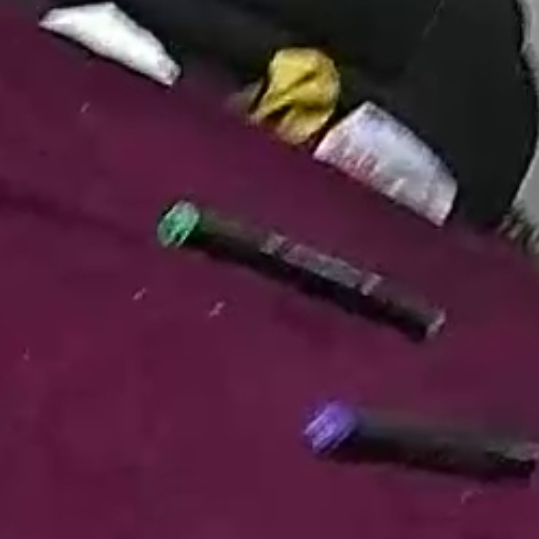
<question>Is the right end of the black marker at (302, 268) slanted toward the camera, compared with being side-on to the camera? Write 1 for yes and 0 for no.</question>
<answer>0</answer>
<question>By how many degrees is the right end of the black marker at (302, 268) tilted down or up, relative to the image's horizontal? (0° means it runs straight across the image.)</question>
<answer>Down by 22°</answer>
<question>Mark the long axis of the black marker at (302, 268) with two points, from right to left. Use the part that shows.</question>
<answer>(440, 325) and (161, 215)</answer>
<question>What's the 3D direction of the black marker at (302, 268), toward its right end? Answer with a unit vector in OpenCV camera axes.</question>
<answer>x=0.76, y=0.27, z=0.59</answer>
